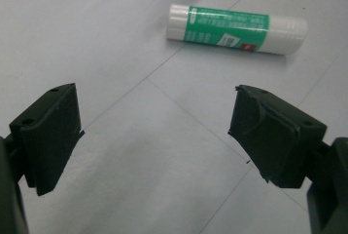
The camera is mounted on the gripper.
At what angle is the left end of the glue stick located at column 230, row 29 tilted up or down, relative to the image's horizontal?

6 degrees up.

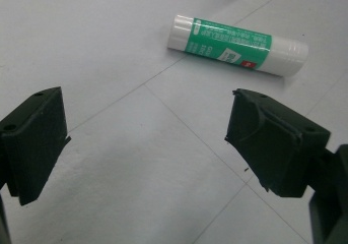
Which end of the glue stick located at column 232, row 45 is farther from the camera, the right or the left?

The right end.

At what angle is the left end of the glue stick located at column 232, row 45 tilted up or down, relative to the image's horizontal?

15 degrees up.

